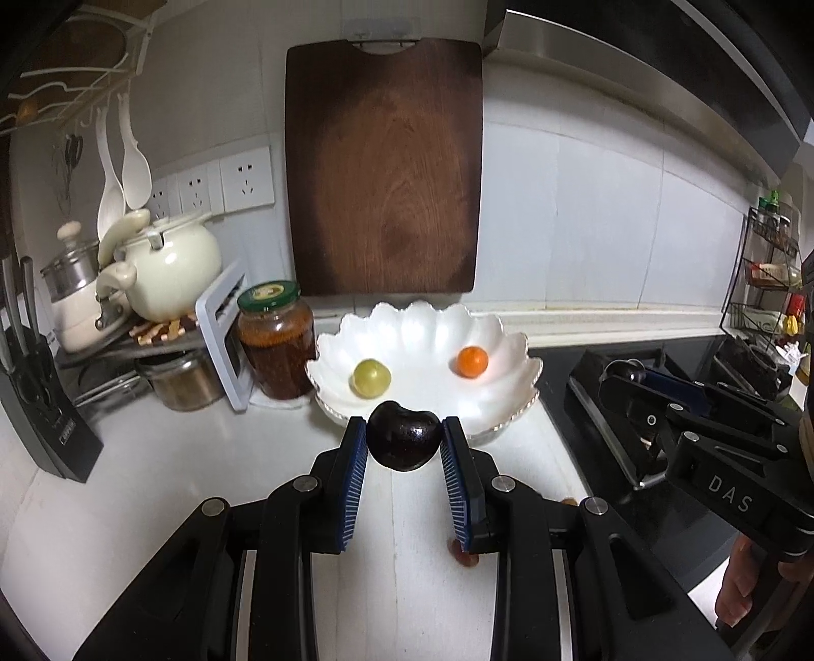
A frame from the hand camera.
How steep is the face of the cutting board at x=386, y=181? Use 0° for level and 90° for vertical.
89 degrees

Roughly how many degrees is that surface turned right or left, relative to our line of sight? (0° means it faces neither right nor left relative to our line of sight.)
0 degrees

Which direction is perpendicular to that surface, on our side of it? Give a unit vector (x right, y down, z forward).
(0.06, 0.48, -0.87)

